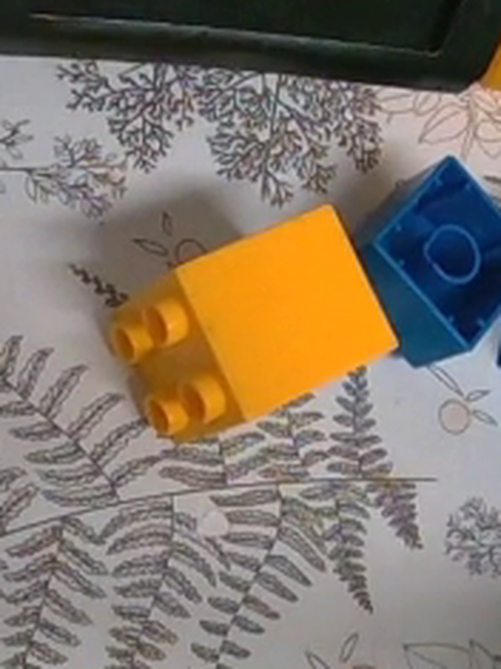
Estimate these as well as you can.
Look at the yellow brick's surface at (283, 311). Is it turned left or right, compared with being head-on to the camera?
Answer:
right
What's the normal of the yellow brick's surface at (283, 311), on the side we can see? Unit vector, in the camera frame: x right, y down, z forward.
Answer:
(0.47, -0.23, -0.85)
